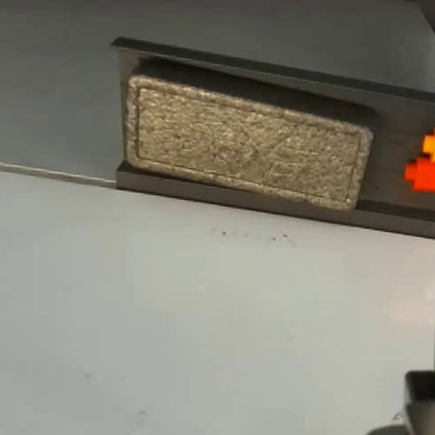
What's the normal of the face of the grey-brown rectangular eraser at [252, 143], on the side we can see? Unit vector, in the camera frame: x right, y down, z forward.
(-0.20, 0.47, -0.86)

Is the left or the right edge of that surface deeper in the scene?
Left

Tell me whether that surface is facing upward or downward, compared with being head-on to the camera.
Down

